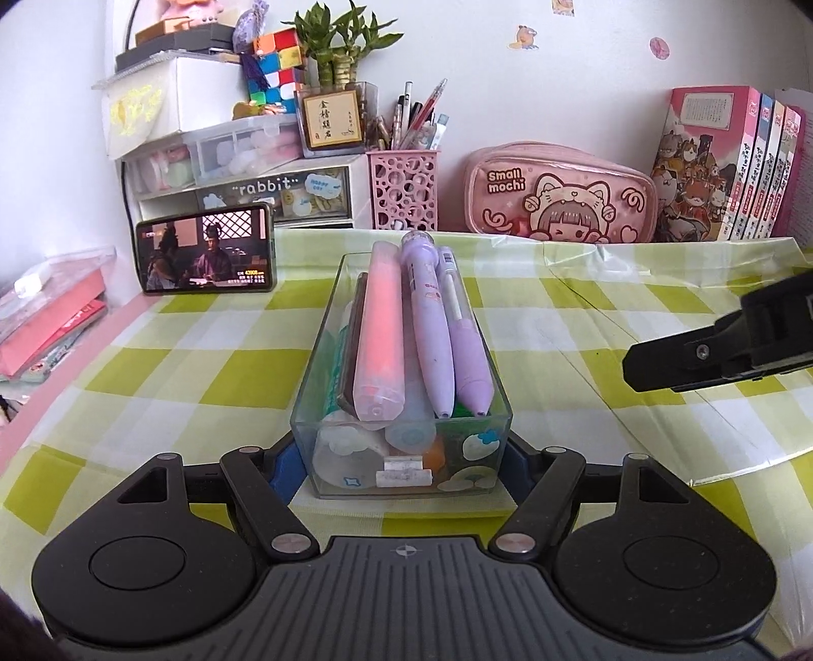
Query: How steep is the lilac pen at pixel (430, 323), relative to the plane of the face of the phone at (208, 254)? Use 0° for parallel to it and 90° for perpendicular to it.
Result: 68°
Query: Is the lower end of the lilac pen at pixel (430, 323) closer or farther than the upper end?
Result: closer
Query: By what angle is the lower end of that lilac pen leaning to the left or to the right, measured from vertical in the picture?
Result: to the right by 8°
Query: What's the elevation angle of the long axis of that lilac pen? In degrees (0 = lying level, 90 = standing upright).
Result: 7°
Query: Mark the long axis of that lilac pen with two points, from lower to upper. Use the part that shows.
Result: (443, 418) and (417, 229)
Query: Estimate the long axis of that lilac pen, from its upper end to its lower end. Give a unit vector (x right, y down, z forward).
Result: x=0.03, y=0.61, z=-0.79
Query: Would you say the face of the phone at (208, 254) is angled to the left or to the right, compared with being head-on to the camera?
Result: to the left
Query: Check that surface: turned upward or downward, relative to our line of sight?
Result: downward
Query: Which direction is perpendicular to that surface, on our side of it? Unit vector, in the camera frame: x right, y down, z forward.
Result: x=-0.11, y=0.31, z=-0.95
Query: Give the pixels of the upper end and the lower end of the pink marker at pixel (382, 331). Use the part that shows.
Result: (389, 241) and (376, 422)
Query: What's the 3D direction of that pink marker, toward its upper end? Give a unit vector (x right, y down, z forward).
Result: x=-0.01, y=-0.57, z=0.82
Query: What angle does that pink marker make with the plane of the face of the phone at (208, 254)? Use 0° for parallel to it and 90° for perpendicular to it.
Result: 72°
